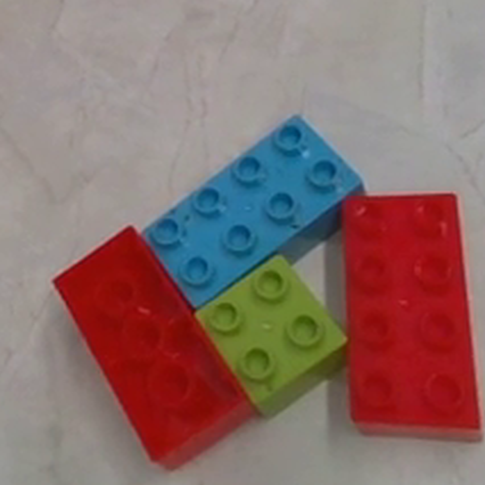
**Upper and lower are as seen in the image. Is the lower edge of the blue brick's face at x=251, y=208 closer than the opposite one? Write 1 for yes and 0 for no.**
1

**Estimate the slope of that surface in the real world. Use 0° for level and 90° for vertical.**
1°

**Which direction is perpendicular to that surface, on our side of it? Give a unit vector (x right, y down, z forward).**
[-0.20, -0.33, -0.92]

